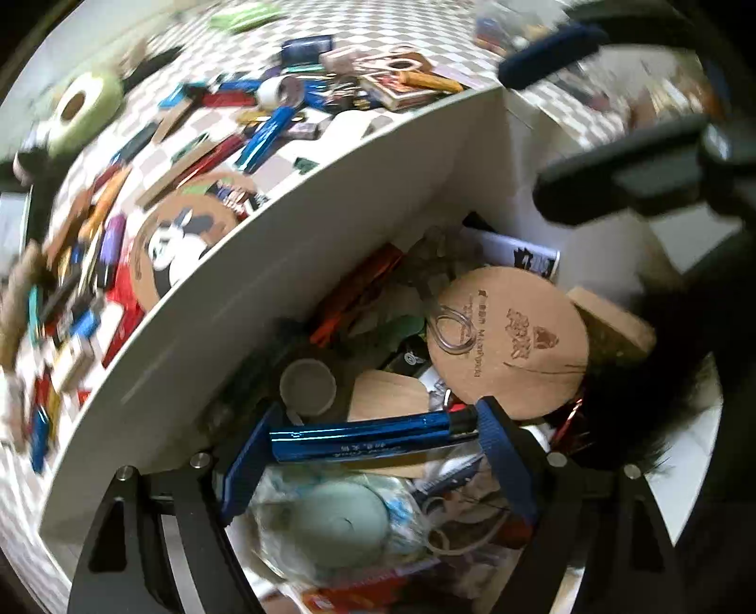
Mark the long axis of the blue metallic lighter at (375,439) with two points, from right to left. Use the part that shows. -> (478,422) and (271,447)
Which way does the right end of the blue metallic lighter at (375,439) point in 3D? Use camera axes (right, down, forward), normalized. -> (0.98, -0.05, 0.19)
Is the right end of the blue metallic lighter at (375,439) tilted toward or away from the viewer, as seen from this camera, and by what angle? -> 9 degrees away.
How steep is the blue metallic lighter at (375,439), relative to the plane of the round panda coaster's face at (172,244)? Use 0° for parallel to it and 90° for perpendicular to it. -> 1 degree.
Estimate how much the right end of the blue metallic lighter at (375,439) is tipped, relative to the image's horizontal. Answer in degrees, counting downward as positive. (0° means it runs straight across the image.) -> -7
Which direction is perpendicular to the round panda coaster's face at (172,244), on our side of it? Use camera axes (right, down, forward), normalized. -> (0.20, -0.01, -0.98)
